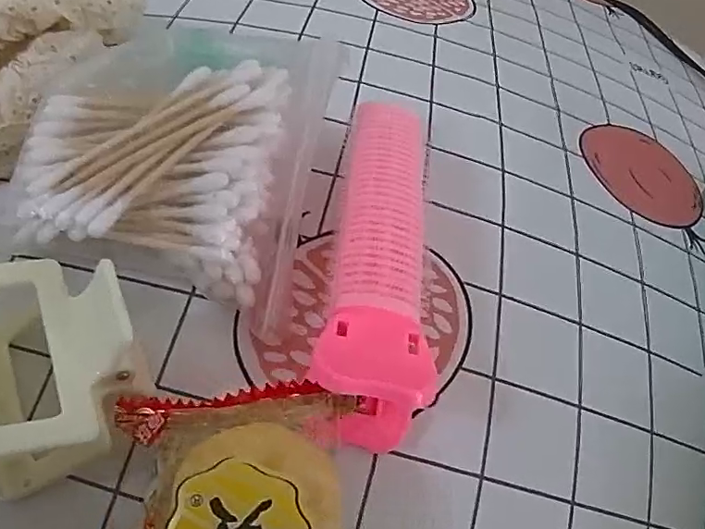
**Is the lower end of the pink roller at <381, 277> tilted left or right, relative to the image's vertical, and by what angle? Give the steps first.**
Ends: lower <365, 452>; upper <388, 102>
Result: 4 deg left

